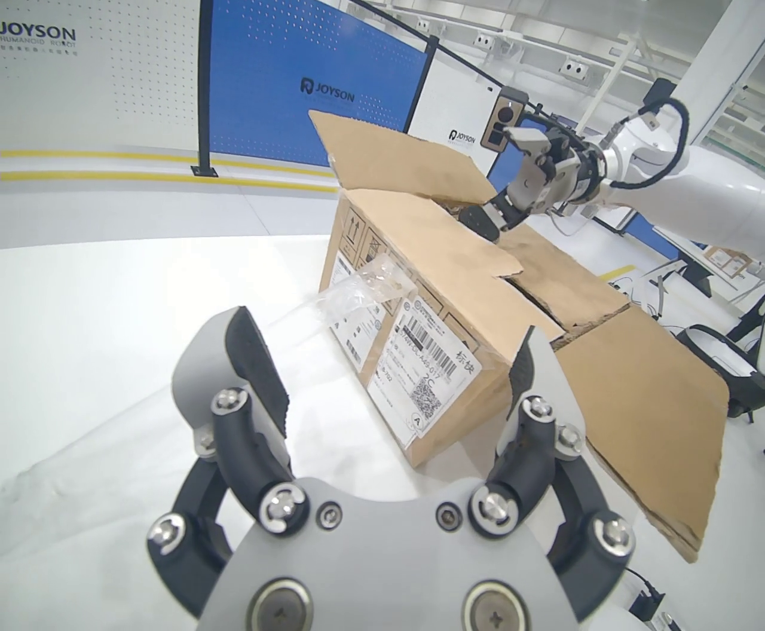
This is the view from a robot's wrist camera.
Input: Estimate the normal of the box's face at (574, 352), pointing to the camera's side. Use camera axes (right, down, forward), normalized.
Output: x=0.31, y=-0.70, z=-0.65
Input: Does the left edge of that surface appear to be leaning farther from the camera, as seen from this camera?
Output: Nope.
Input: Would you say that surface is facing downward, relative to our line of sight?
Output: Nope.
